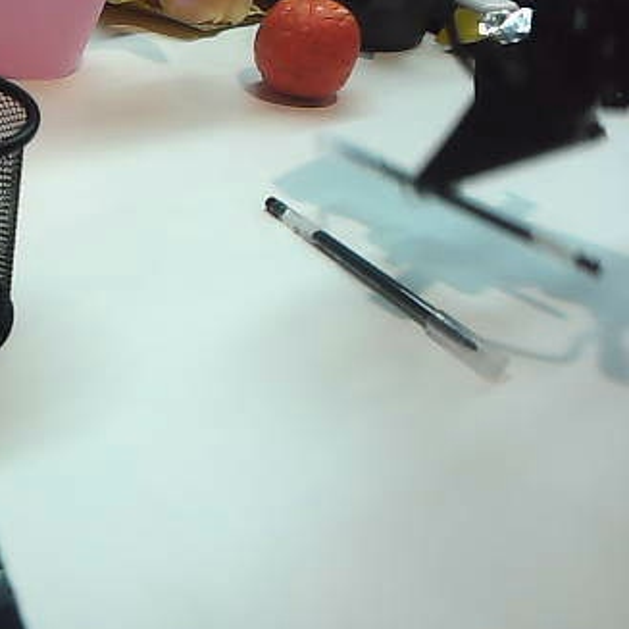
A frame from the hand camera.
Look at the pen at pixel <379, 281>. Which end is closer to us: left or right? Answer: Right
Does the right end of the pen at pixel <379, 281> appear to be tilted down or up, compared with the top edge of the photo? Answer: Down
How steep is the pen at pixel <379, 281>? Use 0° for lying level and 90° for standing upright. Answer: 0°
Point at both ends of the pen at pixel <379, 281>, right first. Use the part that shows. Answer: <505, 373> and <266, 199>
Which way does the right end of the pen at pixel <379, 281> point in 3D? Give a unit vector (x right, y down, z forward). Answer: (0.64, 0.56, -0.52)
